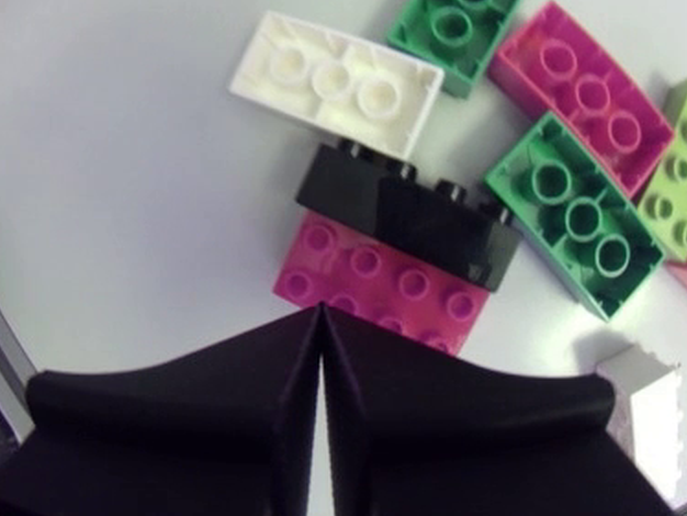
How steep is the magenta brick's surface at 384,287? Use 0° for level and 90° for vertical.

1°

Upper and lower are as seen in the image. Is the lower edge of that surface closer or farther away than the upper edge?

farther away

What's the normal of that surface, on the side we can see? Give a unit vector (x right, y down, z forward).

[-0.19, 0.09, -0.98]

